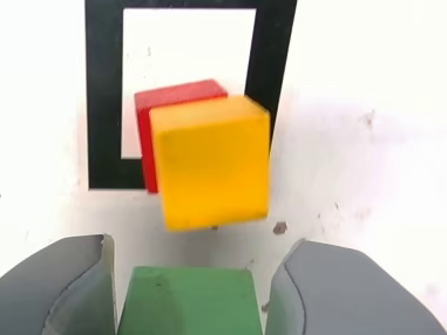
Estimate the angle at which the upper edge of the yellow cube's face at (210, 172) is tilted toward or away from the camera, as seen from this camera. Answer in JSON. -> {"direction": "toward", "degrees": 18}
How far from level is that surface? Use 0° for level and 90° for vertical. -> 0°
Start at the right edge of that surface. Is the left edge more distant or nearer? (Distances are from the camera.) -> nearer
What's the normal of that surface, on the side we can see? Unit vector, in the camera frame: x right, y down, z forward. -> (0.18, 0.30, -0.94)
